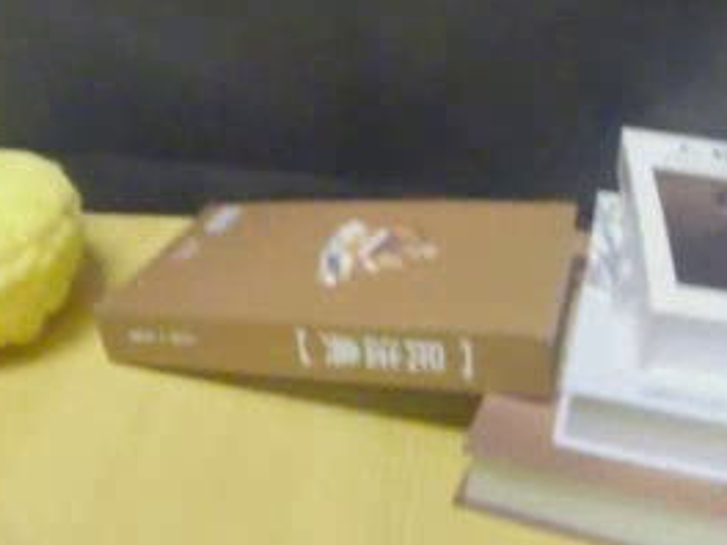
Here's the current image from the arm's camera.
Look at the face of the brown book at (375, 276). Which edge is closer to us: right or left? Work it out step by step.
Normal (right, down, forward): x=-0.14, y=-0.88, z=-0.45
Result: Right
